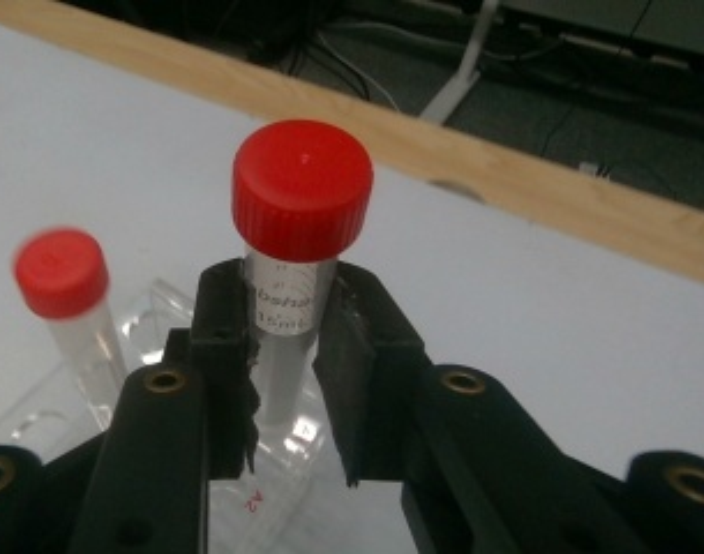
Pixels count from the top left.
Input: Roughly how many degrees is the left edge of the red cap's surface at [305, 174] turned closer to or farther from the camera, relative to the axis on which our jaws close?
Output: 0°
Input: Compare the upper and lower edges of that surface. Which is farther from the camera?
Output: Upper
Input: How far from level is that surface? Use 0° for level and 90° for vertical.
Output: 7°
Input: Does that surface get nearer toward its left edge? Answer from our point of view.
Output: Yes
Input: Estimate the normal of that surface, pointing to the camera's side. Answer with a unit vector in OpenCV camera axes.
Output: (0.21, -0.54, -0.82)
